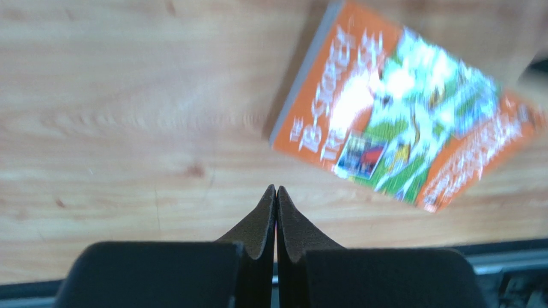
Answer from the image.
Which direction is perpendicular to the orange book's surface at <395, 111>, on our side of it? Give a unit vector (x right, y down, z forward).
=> x=0.03, y=0.46, z=-0.89
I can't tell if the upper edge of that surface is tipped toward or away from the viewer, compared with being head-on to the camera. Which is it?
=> Toward
